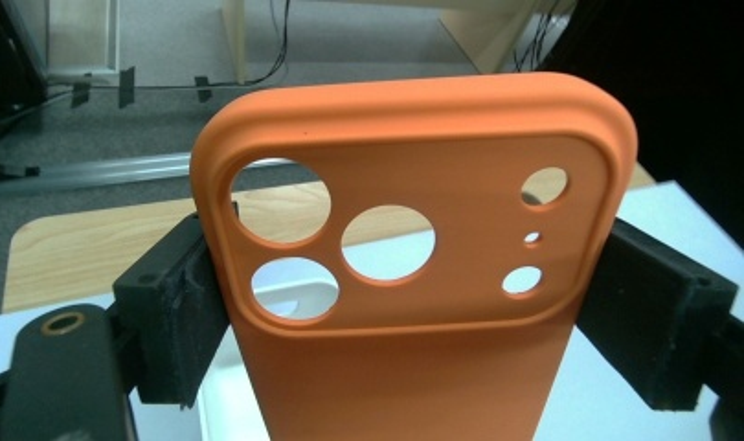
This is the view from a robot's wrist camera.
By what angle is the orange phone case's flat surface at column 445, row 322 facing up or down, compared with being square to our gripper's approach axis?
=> Down by 11 degrees.
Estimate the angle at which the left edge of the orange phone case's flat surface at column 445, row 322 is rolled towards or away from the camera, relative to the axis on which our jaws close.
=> Towards the camera by 1 degree.
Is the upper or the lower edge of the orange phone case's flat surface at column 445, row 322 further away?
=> The lower edge.
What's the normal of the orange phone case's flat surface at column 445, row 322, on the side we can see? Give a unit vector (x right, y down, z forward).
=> [0.05, 0.47, -0.88]
